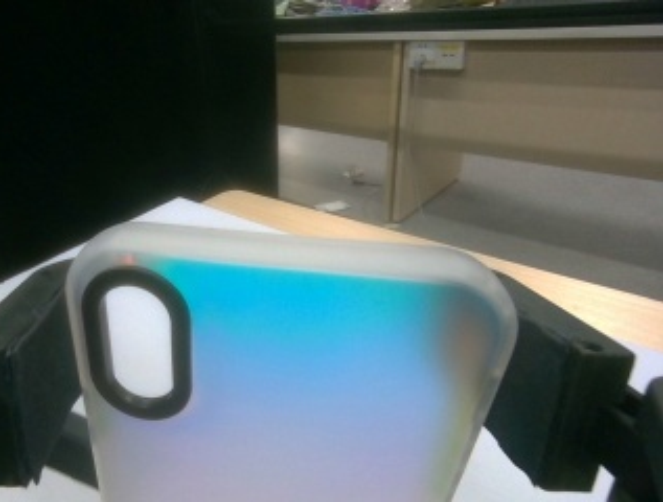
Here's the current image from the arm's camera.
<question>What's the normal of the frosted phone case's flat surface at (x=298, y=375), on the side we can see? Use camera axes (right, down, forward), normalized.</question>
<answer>x=0.13, y=0.38, z=-0.92</answer>
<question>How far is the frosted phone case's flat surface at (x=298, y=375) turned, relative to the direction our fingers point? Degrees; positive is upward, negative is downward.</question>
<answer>-5</answer>
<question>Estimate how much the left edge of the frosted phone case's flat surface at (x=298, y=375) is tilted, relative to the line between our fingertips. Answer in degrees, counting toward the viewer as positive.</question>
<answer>-5</answer>
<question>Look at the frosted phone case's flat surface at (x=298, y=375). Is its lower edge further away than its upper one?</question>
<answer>Yes.</answer>
